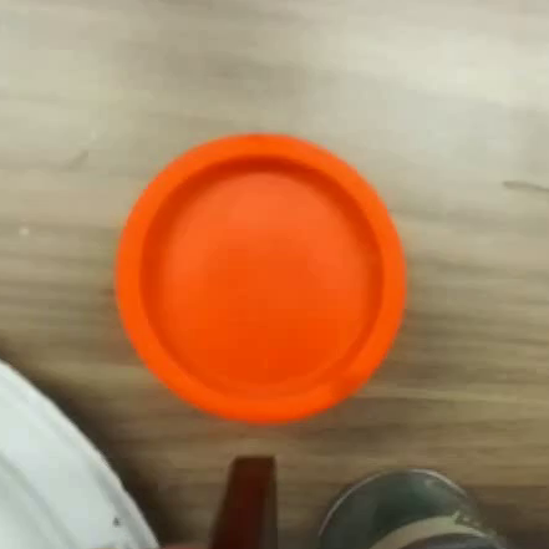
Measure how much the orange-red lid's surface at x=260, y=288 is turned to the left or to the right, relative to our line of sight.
0°
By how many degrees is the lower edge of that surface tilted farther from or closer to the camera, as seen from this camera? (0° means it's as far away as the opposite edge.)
closer by 1°
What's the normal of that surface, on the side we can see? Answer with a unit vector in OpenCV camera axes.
x=0.01, y=-0.03, z=-1.00
